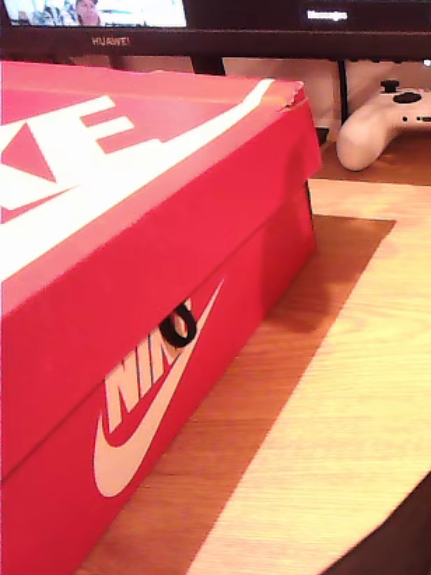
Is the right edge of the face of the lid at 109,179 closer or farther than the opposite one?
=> Closer.
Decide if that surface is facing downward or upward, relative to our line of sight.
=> Up.
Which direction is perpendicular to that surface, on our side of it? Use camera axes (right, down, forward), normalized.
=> (-0.20, -0.83, -0.51)
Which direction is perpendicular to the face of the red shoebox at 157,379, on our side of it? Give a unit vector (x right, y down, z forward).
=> (0.87, 0.18, -0.45)
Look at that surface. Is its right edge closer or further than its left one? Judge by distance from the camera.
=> Further.
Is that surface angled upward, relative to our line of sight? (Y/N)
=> N
